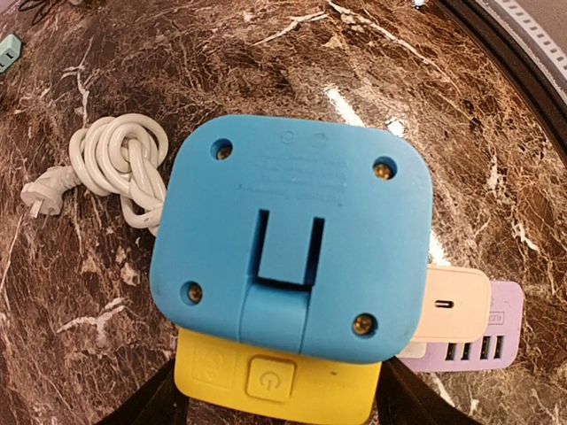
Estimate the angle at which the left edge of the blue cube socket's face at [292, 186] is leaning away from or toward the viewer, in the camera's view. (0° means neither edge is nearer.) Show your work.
Normal (right, down, forward): (-0.10, -0.24, -0.97)
Result: away by 5 degrees

